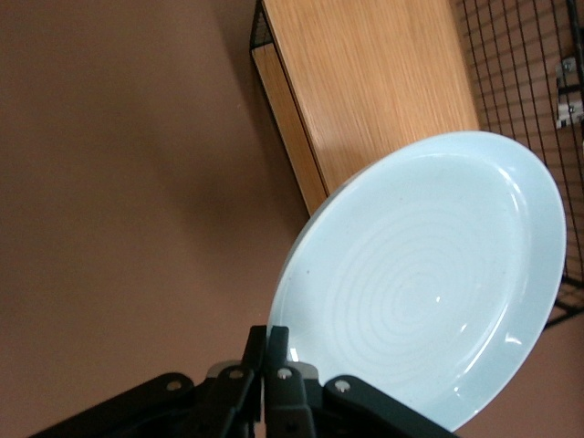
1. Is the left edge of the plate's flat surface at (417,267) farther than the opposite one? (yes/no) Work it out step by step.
Normal (right, down, forward): x=0.29, y=0.36, z=-0.89
Result: no
